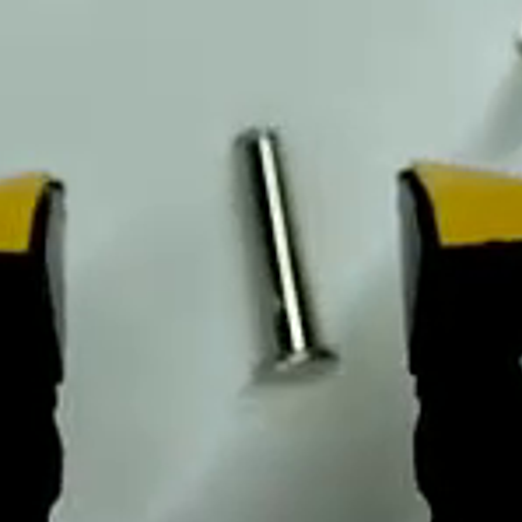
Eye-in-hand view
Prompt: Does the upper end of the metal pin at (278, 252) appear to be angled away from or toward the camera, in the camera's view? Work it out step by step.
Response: Ends: upper (256, 129); lower (300, 374)
Axis, lower to upper (right, down, forward): (-0.15, -0.93, 0.34)
Result: away

